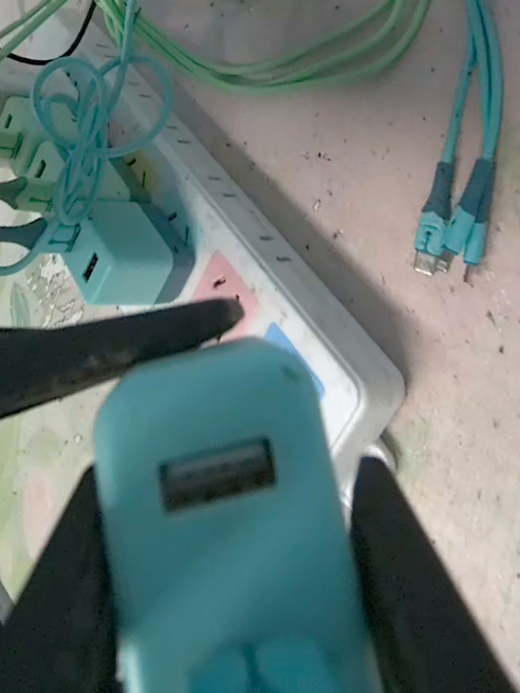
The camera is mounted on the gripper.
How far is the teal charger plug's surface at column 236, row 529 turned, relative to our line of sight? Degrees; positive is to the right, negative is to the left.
5
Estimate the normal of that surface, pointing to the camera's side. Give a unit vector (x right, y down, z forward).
[0.11, 0.06, -0.99]
